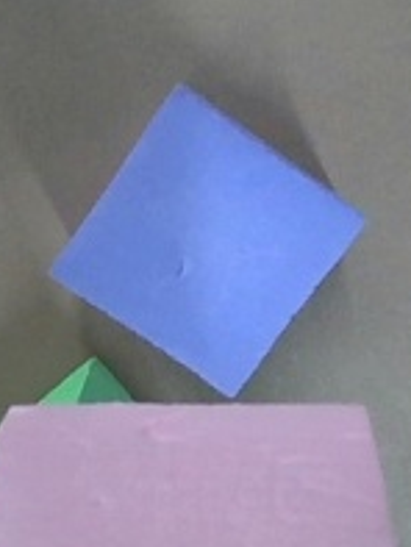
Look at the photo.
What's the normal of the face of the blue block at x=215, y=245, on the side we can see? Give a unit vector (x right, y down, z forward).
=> [0.02, 0.18, -0.98]
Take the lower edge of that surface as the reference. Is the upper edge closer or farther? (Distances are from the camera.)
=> closer
